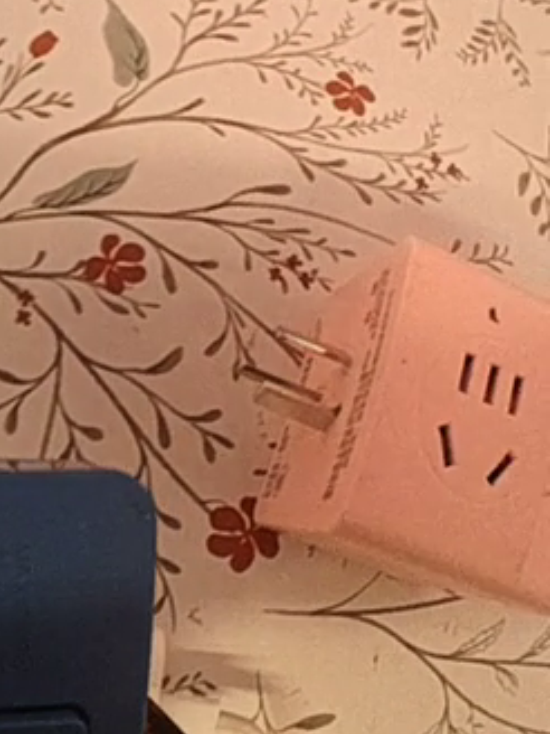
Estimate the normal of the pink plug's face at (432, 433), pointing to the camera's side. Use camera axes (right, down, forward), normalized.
[0.28, -0.15, -0.95]
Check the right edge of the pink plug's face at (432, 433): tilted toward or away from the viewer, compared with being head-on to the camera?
Away.
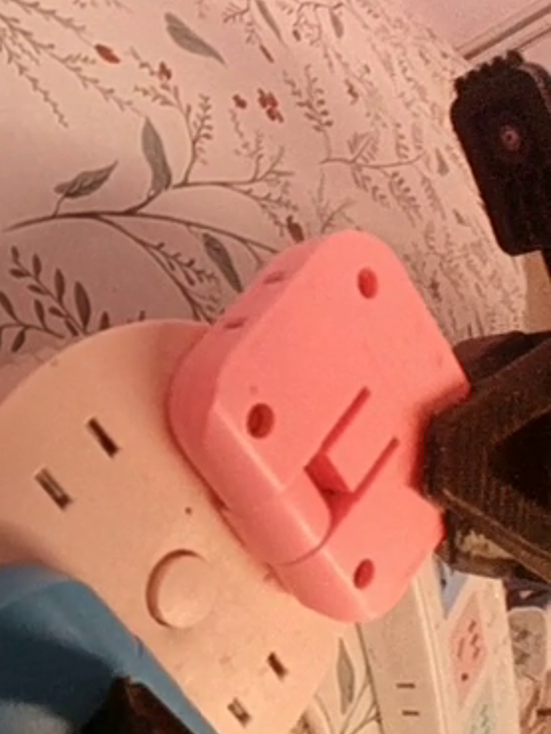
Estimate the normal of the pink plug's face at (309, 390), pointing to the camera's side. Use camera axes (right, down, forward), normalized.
[0.58, -0.06, -0.81]
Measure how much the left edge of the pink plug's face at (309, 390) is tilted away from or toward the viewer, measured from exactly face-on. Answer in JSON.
{"direction": "toward", "degrees": 38}
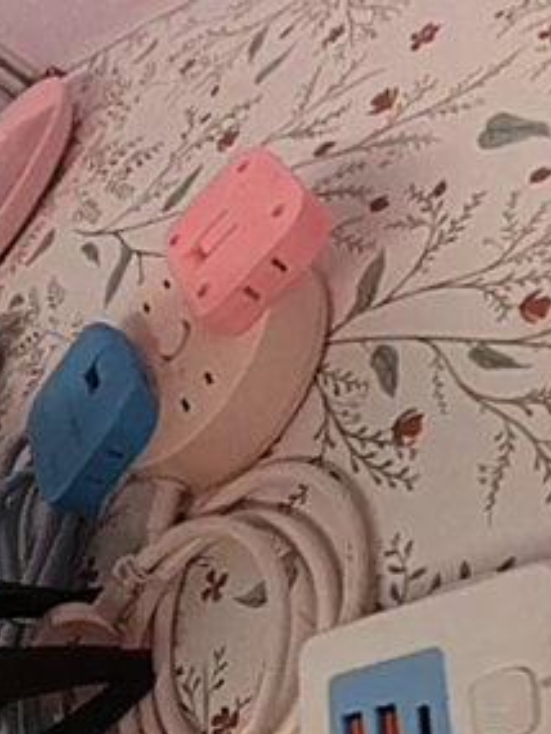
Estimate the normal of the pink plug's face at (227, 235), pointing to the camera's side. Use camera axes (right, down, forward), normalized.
[-0.67, -0.38, -0.64]
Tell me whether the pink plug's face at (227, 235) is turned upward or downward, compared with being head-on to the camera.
Up.
